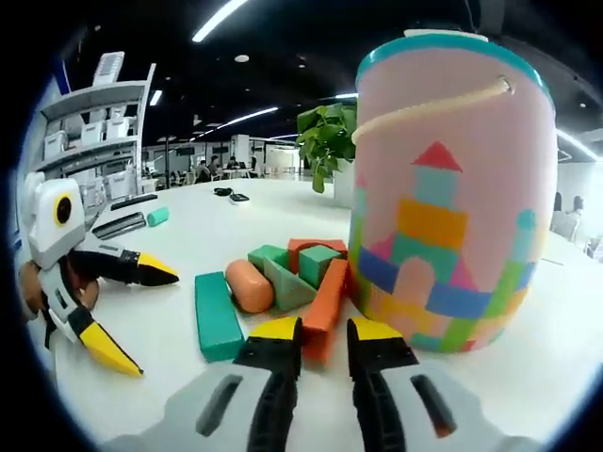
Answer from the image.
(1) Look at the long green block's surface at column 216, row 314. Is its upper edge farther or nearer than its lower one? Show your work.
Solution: Normal (right, down, forward): (0.01, -0.95, -0.31)
Result: Farther.
